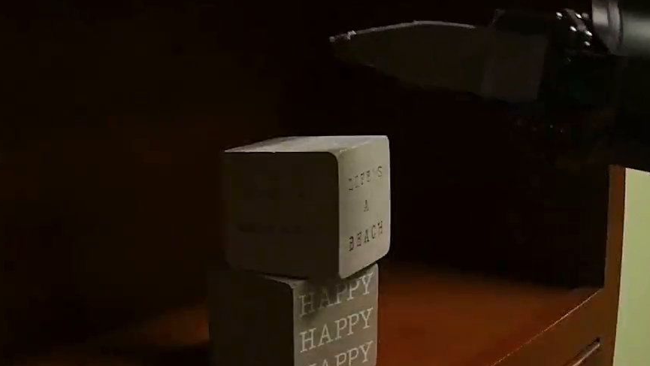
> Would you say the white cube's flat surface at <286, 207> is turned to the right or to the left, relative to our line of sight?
left
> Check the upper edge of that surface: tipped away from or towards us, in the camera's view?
towards
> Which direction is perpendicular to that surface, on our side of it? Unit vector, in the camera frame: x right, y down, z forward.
[-0.45, 0.12, -0.88]
